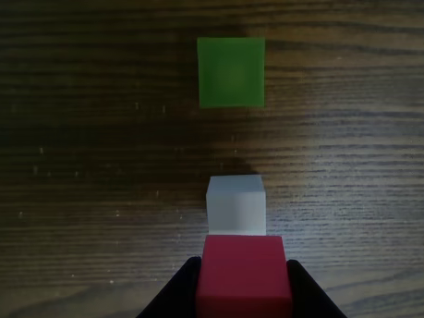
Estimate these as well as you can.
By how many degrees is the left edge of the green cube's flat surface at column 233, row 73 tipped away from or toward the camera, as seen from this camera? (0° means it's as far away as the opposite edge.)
0 degrees
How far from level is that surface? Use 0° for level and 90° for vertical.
1 degree
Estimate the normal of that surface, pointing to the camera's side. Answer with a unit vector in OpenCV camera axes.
x=-0.07, y=0.24, z=-0.97
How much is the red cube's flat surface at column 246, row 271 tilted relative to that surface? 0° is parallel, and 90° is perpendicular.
77 degrees
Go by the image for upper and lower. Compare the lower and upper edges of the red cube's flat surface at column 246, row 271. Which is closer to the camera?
the lower edge
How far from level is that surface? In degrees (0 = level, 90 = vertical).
76 degrees
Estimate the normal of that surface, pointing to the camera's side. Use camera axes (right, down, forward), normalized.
x=-0.03, y=-0.89, z=-0.45
